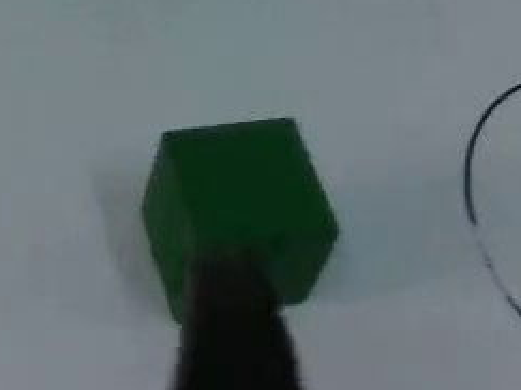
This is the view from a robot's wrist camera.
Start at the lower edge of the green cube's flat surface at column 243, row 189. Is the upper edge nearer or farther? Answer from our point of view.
farther
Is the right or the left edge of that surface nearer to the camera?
the left edge
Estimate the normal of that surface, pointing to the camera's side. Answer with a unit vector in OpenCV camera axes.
[0.22, -0.56, -0.80]
